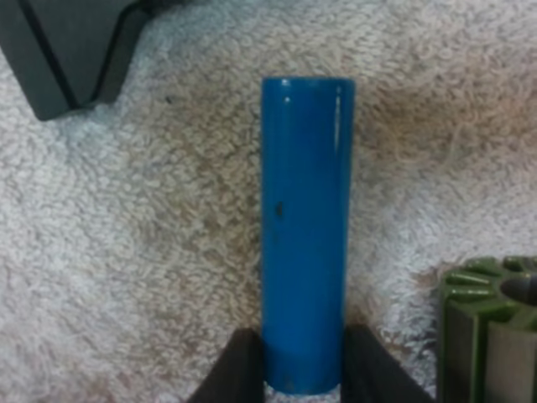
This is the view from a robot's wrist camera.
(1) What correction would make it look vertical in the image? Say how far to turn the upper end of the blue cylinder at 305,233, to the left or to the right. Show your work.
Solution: Ends: upper 310,77; lower 299,394
Result: Turn it to the left by 2°.
